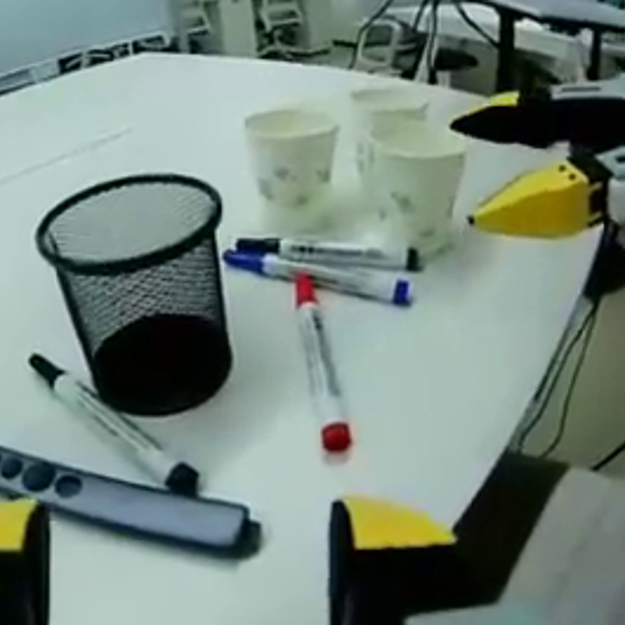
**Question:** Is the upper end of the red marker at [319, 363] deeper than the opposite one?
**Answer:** Yep

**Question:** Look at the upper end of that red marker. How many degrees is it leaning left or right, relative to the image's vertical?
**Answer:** Left by 12°

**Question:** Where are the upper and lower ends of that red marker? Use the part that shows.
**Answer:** [298, 274] and [337, 452]

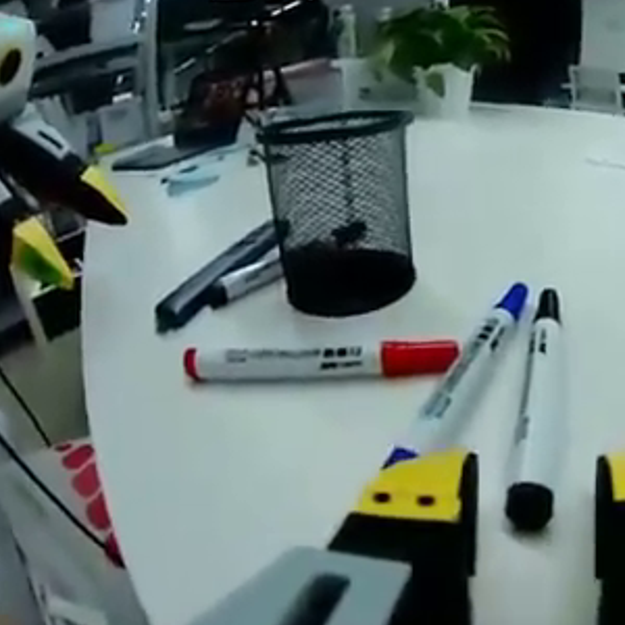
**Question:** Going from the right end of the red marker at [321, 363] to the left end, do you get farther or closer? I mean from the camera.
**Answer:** Farther

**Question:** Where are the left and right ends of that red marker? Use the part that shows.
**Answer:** [184, 364] and [460, 353]

